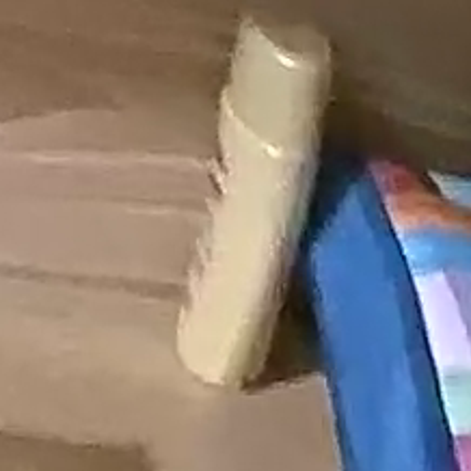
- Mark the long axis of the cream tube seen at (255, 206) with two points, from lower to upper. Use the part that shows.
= (215, 389) and (285, 21)
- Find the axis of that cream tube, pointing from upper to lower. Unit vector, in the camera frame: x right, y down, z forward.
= [-0.19, 0.85, 0.50]
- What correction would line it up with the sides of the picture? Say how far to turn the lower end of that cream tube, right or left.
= Turn it right by 11 degrees.
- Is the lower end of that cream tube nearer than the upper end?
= No.
